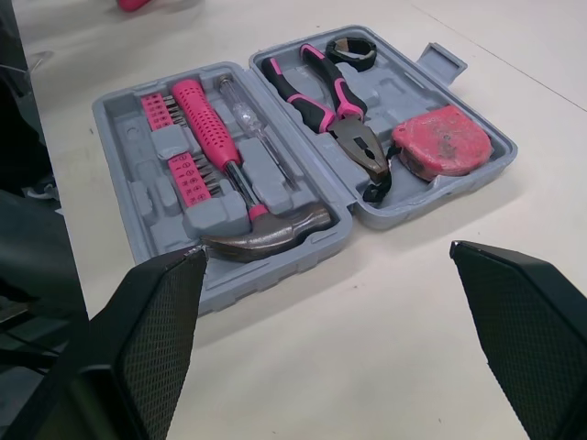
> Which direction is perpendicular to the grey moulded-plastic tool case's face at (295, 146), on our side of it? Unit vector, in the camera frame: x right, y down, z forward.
x=-0.03, y=-0.60, z=-0.80
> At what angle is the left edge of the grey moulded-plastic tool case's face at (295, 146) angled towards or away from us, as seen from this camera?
2 degrees away from us
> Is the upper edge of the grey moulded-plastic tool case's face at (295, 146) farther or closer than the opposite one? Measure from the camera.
Farther
